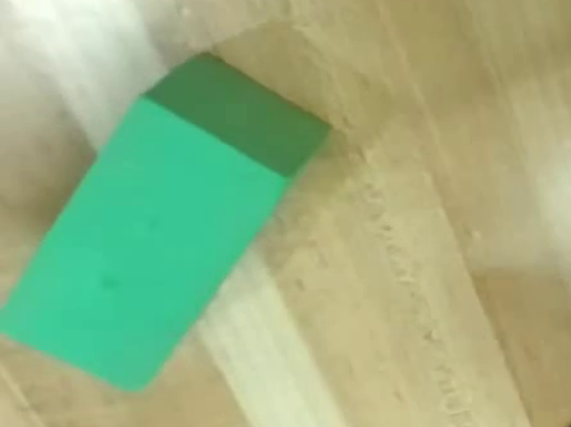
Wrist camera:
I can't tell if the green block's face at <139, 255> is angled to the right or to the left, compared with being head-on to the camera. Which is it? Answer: to the left
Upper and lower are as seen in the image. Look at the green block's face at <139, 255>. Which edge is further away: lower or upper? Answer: the lower edge
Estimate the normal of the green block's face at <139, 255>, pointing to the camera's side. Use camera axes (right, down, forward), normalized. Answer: (-0.26, 0.44, -0.86)
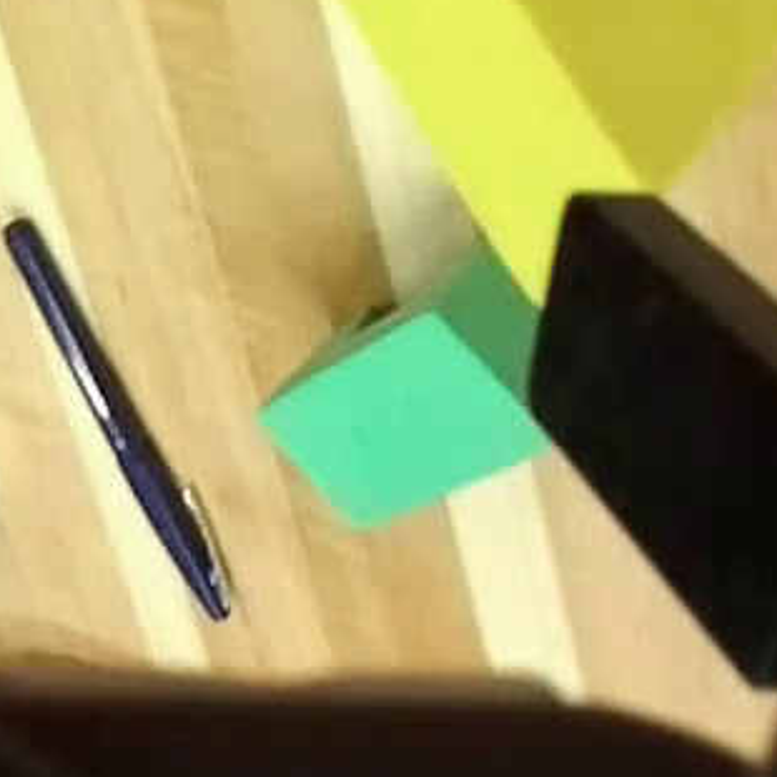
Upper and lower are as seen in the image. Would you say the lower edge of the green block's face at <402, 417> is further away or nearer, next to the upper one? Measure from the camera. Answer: further away
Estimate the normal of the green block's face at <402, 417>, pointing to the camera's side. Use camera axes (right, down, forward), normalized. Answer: (-0.53, 0.61, -0.59)
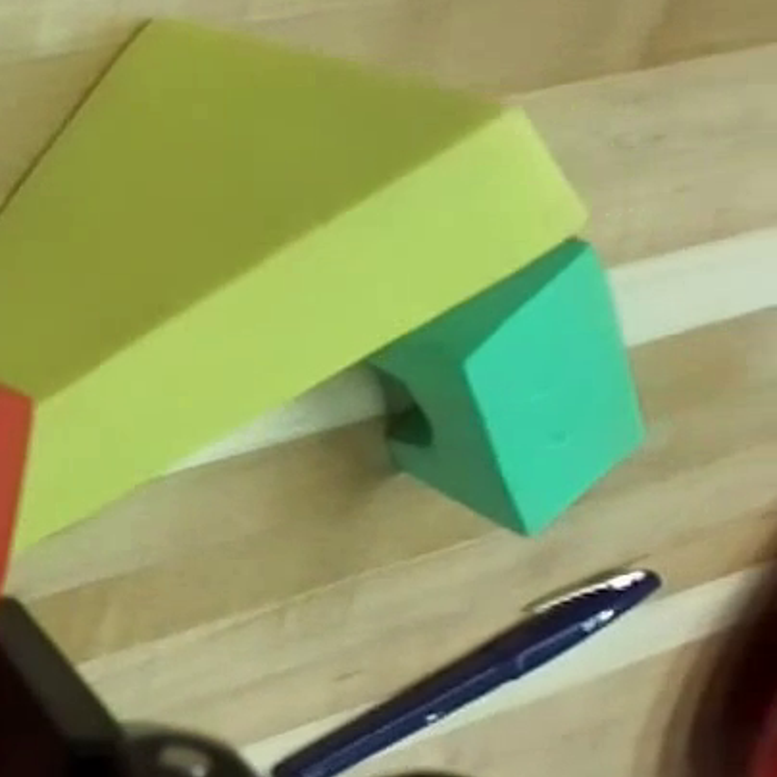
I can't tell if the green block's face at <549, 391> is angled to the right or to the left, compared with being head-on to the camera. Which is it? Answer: to the right
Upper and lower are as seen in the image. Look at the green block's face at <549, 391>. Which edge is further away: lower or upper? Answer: the lower edge
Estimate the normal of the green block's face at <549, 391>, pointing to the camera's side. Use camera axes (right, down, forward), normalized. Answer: (0.75, 0.40, -0.53)
